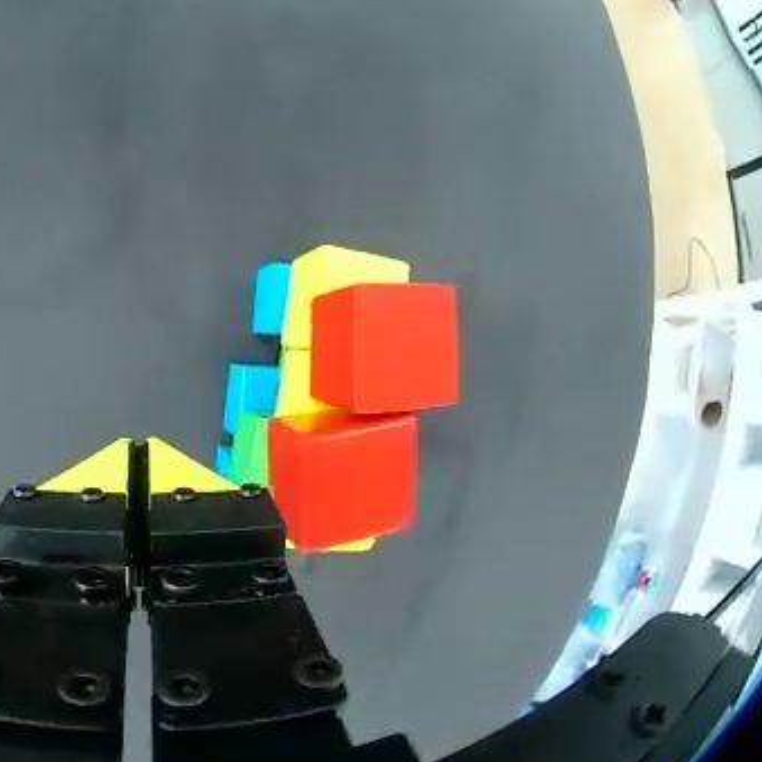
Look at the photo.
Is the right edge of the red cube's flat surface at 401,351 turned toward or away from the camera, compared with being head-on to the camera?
Away from the camera
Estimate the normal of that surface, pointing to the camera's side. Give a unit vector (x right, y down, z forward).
[0.46, 0.05, -0.88]
